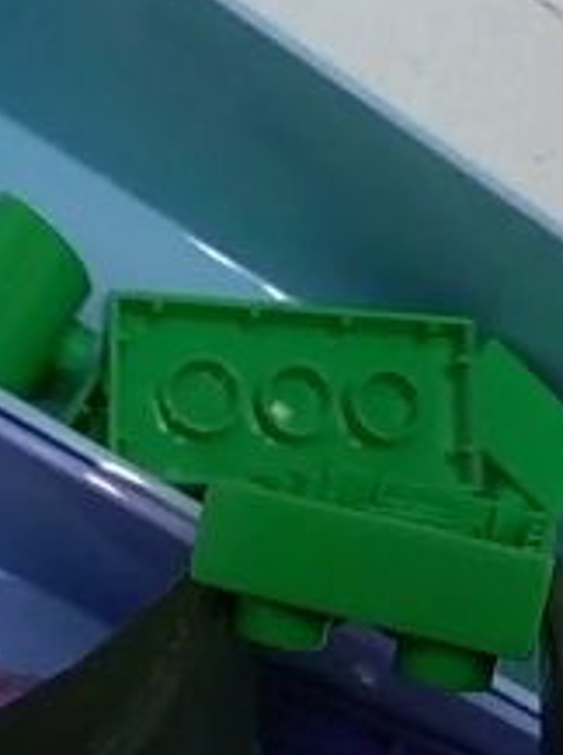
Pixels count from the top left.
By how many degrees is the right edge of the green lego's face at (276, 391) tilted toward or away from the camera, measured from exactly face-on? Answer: 17° away from the camera.
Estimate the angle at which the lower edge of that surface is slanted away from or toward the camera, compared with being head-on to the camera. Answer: 12° toward the camera.
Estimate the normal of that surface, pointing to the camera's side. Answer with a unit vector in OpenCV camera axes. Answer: x=0.29, y=-0.21, z=-0.93
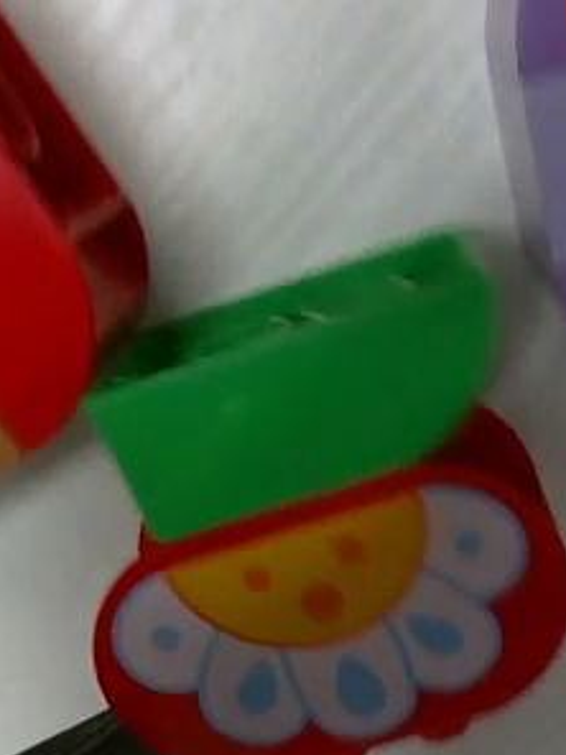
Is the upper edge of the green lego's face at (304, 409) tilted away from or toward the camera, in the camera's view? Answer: Toward the camera.
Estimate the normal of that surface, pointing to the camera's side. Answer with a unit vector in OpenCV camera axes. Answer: x=-0.11, y=0.28, z=-0.96
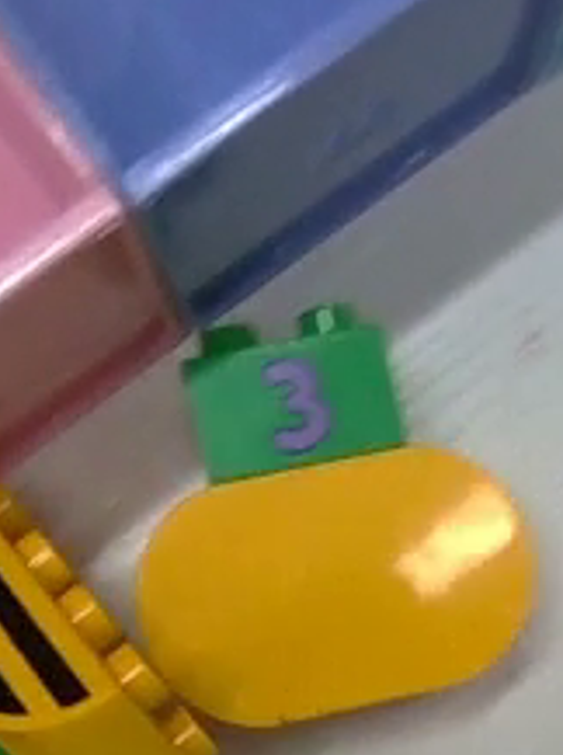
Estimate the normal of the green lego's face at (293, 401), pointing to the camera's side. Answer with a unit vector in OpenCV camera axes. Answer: x=-0.03, y=-0.18, z=-0.98
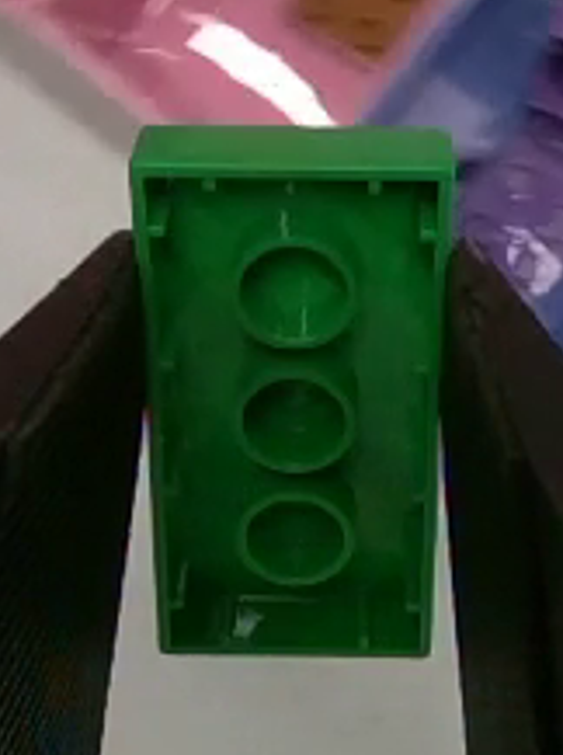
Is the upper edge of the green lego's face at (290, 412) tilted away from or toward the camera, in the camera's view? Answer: Toward the camera.
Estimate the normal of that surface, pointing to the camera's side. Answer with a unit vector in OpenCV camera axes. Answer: x=-0.03, y=0.52, z=-0.86
